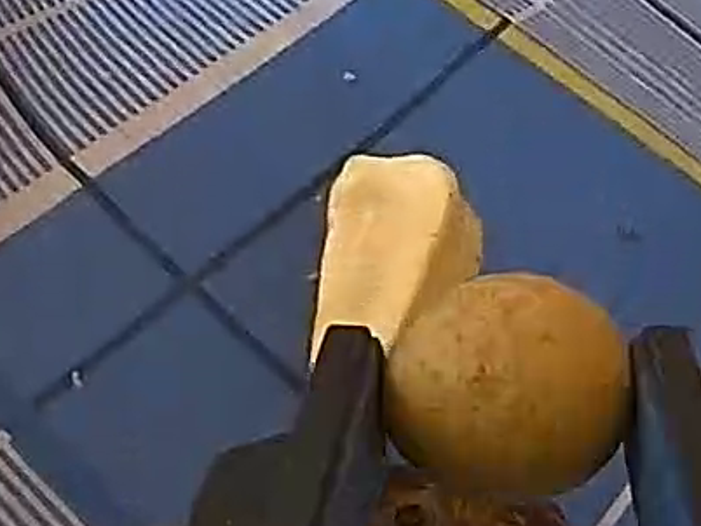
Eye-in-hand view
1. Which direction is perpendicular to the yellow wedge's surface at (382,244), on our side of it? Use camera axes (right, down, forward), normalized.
(-0.63, -0.45, -0.63)
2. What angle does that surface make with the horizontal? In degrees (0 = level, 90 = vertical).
47°
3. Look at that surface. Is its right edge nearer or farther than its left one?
Nearer
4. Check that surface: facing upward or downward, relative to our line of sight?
Up
